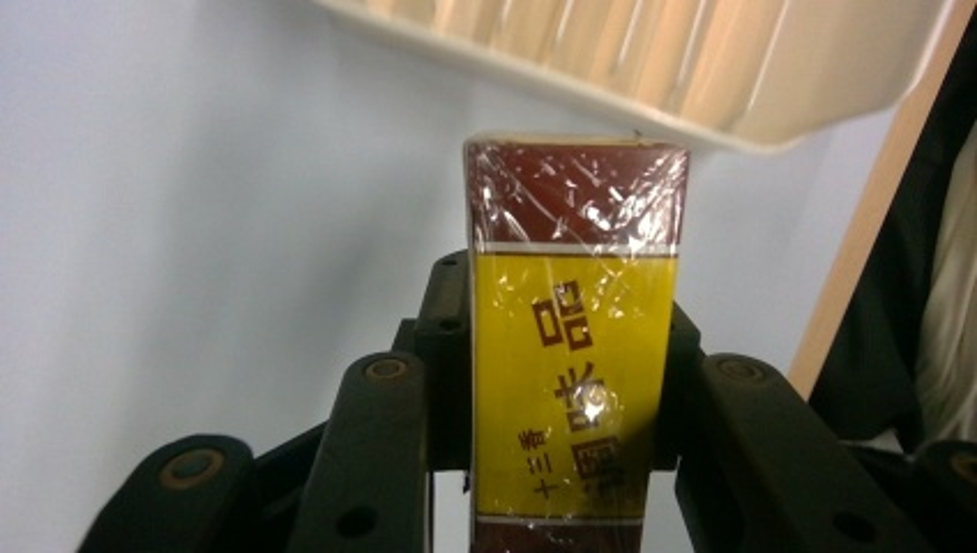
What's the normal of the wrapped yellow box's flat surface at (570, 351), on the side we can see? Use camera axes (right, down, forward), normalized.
(0.00, 0.20, -0.98)
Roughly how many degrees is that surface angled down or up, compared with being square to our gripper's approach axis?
up by 6°
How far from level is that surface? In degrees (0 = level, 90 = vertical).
5°
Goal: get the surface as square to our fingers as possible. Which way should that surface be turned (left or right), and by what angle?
0°
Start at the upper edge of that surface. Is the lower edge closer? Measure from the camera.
no
